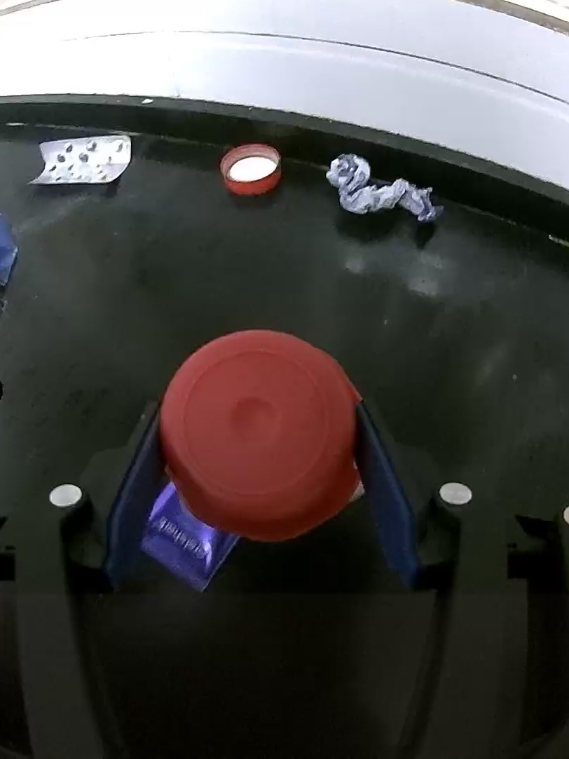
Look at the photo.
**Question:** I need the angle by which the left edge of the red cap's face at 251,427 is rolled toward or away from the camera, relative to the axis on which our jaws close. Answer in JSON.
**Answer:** {"direction": "away", "degrees": 3}

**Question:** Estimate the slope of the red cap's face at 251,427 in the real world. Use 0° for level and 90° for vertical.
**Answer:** 7 deg.

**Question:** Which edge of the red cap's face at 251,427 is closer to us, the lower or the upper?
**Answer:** The lower edge.

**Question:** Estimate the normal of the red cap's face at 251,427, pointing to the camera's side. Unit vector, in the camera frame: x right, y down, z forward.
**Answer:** x=0.00, y=-0.27, z=-0.96

